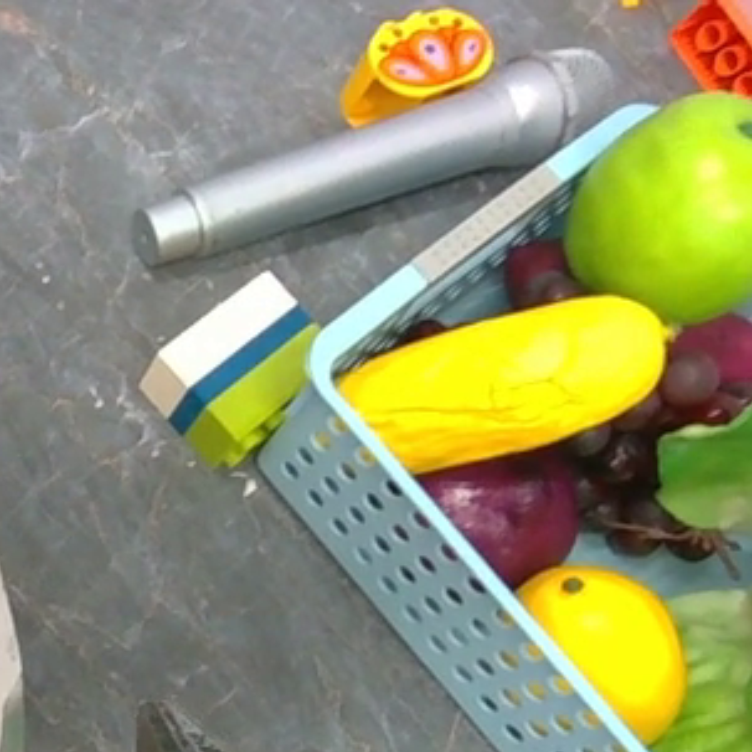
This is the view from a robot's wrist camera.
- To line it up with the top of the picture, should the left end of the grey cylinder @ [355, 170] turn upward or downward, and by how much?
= turn it upward by 19 degrees
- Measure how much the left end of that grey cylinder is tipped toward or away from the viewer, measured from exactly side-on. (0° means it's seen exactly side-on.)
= toward the viewer by 35 degrees
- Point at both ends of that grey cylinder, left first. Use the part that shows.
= [136, 247] and [612, 80]
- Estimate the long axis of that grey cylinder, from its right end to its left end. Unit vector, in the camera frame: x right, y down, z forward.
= (-0.80, 0.30, -0.52)
